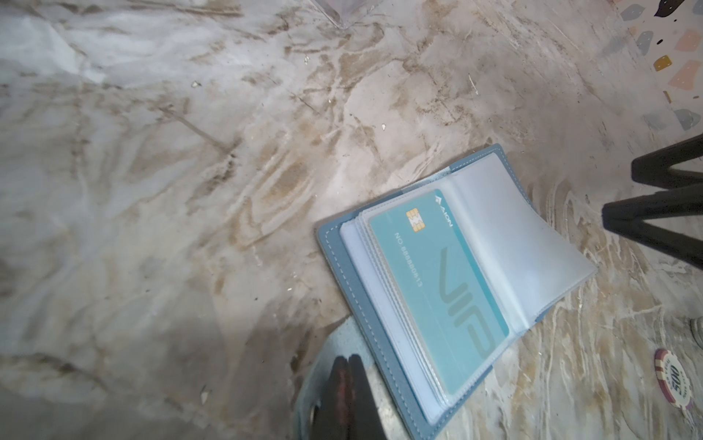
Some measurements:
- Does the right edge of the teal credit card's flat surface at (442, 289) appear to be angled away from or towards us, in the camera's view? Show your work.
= Normal (right, down, forward): [0.37, -0.31, -0.88]
Result: away
